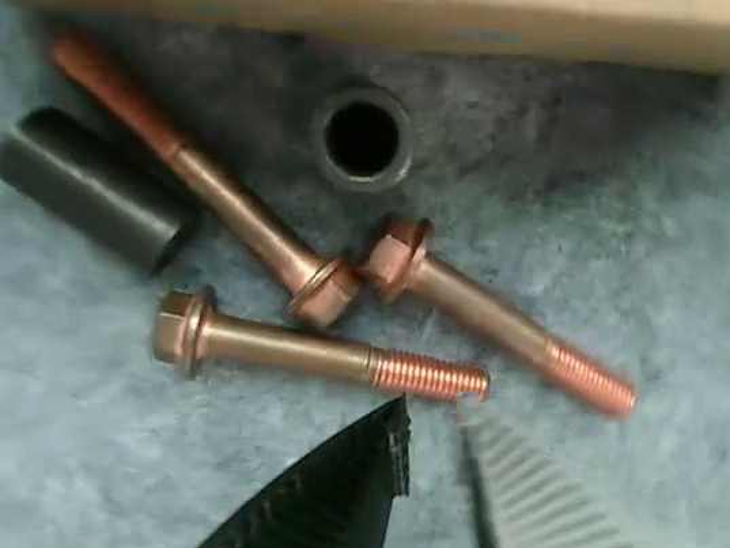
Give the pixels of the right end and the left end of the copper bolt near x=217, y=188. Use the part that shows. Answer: x=344, y=309 and x=60, y=39
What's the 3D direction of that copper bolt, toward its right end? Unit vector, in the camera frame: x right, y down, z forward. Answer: [0.72, 0.70, 0.02]
